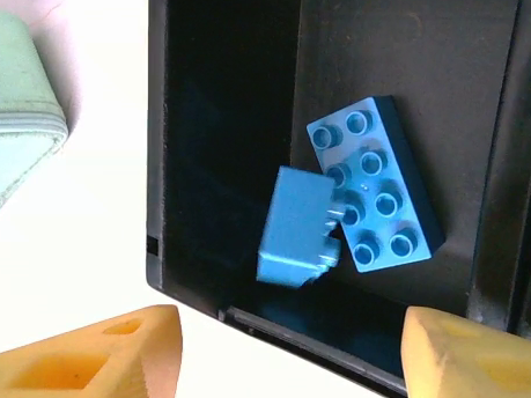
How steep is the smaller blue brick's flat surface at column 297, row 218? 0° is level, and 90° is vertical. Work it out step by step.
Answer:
Normal (right, down, forward): (-0.09, 0.07, -0.99)
Up: (-0.61, 0.20, -0.77)
Result: 34 degrees
